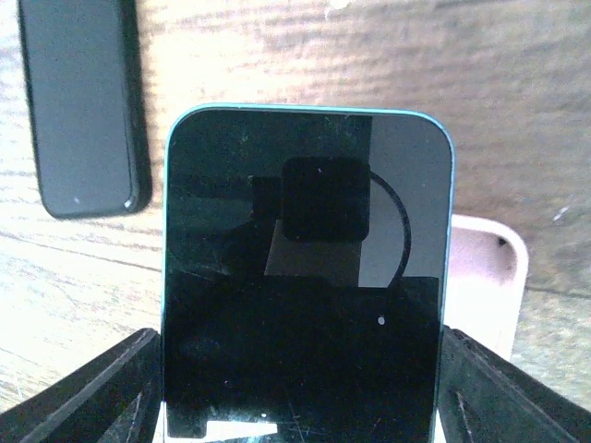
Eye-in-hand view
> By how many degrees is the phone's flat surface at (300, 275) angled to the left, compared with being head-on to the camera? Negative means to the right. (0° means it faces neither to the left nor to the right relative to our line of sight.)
2
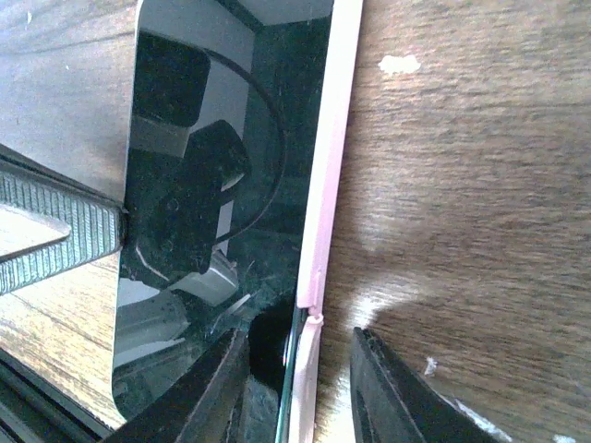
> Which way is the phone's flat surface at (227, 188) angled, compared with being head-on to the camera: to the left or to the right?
left
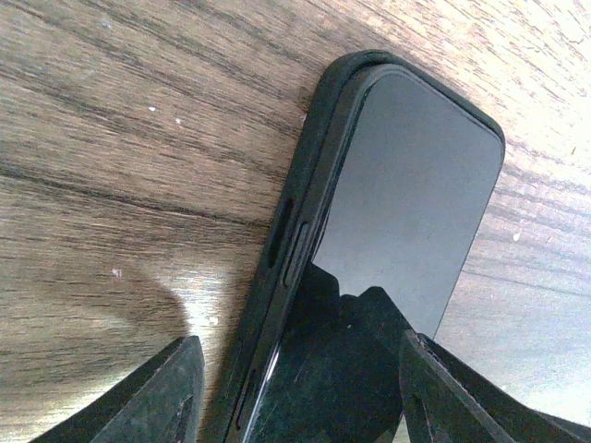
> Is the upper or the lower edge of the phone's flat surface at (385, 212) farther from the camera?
lower
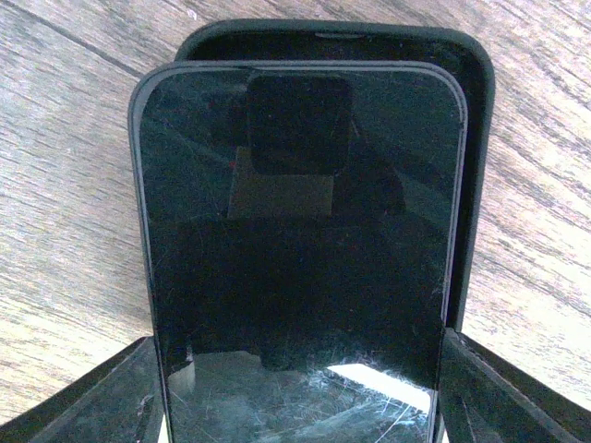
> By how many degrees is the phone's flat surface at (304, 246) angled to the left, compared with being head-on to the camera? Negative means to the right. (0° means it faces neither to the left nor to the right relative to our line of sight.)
-4
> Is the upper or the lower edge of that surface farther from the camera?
lower
